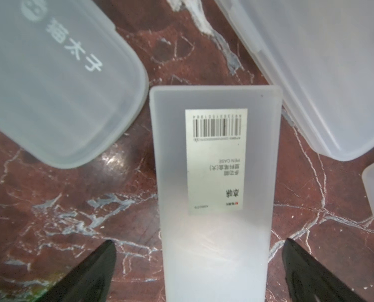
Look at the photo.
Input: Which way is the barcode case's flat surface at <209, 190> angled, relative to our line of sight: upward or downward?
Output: Down
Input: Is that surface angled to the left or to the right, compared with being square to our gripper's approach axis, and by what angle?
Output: Right by 9°
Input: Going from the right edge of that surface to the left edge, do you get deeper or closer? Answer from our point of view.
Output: Closer
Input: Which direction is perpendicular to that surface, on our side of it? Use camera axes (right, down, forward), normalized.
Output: x=0.09, y=0.25, z=-0.96
